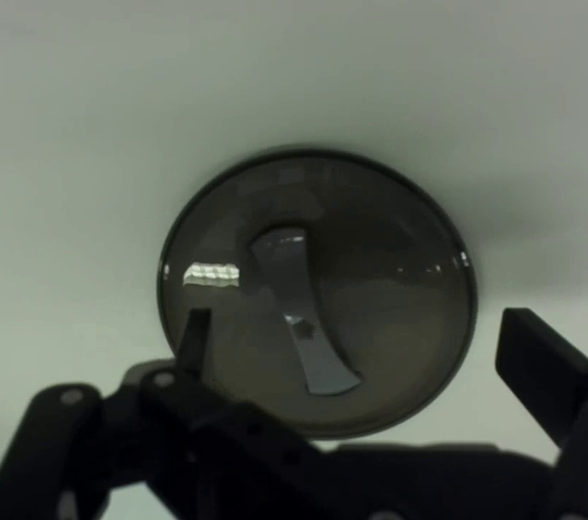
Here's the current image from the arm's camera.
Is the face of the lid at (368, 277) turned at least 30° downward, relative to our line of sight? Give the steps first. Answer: Normal (right, down, forward): x=-0.09, y=0.34, z=-0.94
Result: no
